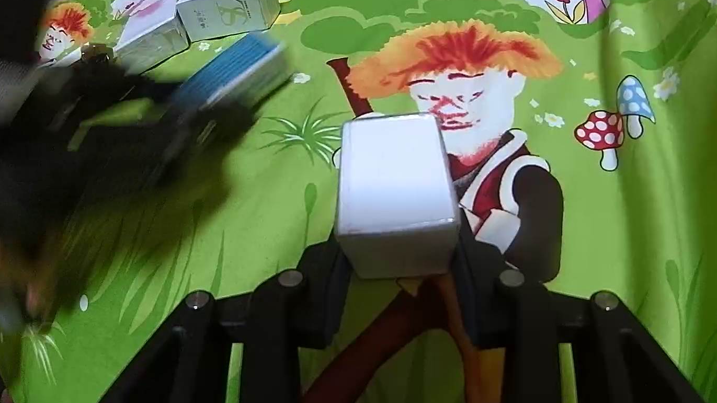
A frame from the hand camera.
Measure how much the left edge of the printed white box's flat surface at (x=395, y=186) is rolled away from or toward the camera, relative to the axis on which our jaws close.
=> 4° away from the camera
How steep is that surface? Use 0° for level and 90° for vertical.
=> 2°
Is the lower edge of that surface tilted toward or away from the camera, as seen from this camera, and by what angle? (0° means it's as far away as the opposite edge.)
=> 30° toward the camera
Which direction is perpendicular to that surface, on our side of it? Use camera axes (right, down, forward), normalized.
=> x=-0.17, y=-0.46, z=-0.87
